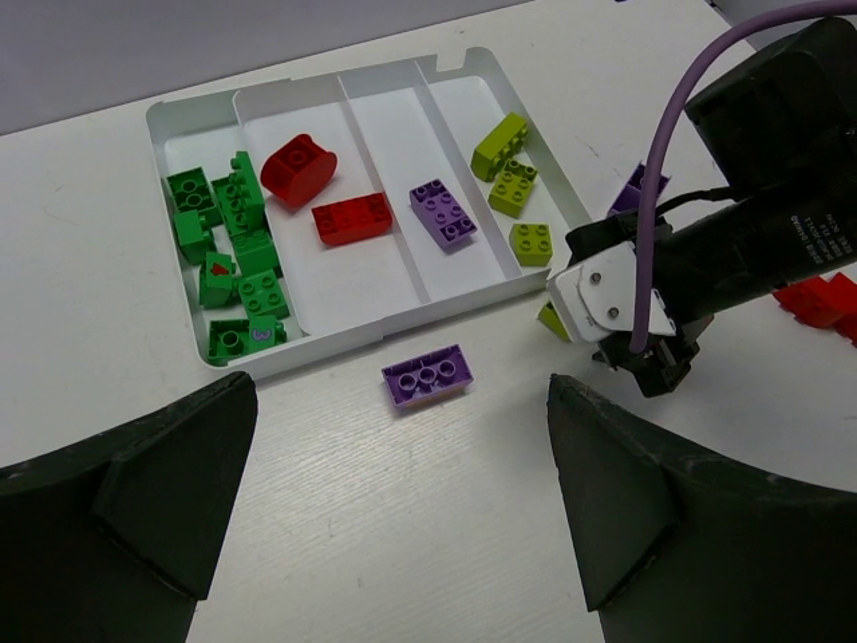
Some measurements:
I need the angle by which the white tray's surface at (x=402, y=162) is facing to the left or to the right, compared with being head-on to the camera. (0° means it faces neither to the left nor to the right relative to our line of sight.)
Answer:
4° right
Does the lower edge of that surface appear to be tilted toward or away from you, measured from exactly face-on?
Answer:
toward
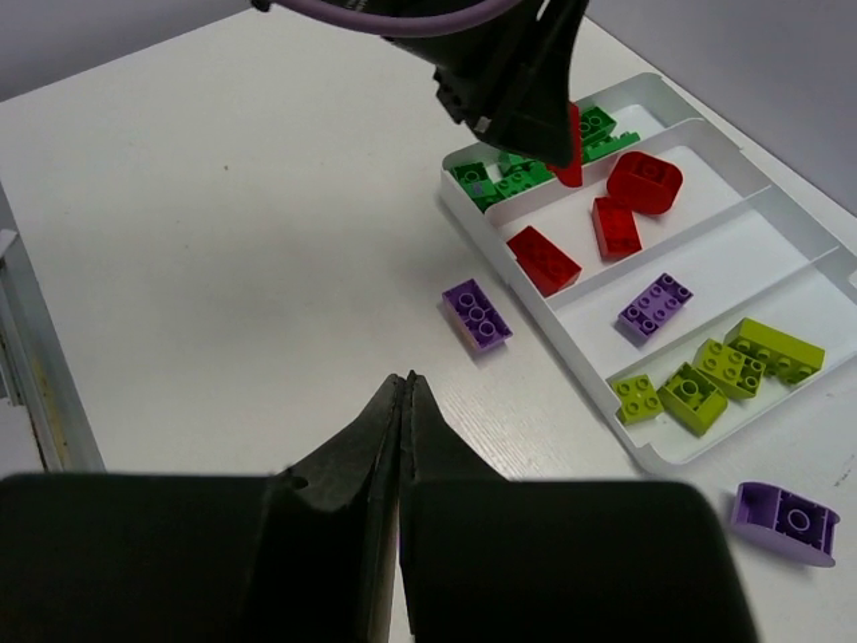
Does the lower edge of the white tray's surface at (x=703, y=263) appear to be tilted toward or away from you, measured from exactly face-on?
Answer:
toward
